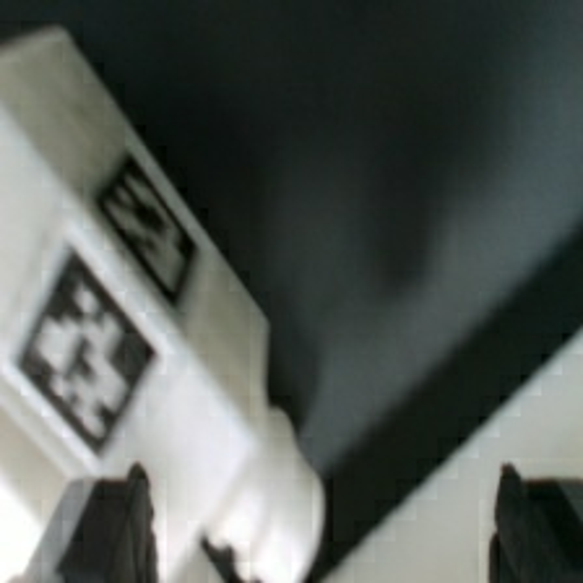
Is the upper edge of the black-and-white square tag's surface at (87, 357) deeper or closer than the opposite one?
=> Closer
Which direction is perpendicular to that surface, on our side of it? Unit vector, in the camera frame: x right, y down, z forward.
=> x=0.02, y=0.43, z=-0.90
